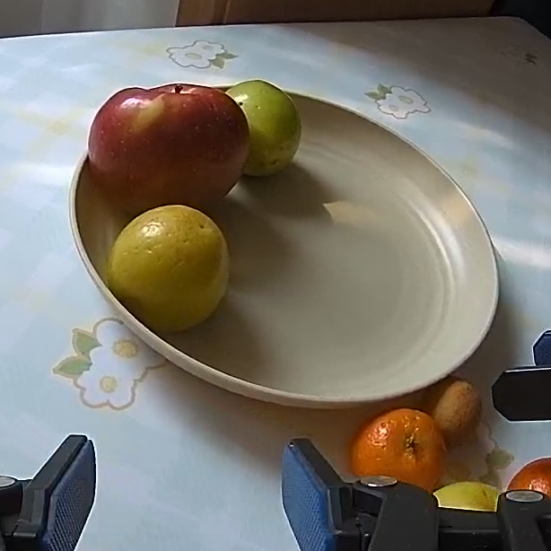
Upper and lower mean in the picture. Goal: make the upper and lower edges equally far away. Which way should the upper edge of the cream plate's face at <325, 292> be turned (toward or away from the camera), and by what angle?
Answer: turn it toward the camera by 41°
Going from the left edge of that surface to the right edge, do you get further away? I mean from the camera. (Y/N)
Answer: Y
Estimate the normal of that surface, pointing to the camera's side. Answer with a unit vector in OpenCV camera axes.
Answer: x=0.23, y=-0.65, z=-0.72
